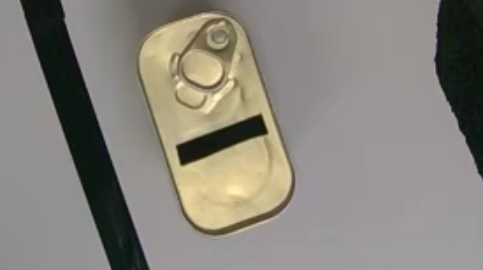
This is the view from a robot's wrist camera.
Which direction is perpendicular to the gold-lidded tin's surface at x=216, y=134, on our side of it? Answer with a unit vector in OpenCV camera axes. x=0.09, y=0.17, z=-0.98
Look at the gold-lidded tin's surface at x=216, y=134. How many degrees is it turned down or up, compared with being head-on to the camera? 10 deg down
